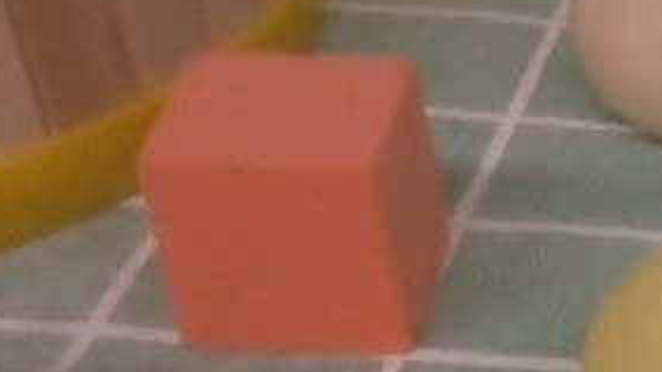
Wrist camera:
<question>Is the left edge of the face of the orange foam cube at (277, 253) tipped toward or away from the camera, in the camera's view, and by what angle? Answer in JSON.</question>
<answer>{"direction": "away", "degrees": 14}</answer>
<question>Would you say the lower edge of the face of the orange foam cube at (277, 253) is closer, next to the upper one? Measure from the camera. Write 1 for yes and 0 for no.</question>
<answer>0</answer>
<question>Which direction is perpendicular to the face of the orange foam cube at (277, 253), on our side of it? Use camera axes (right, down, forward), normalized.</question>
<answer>(-0.19, 0.51, -0.84)</answer>
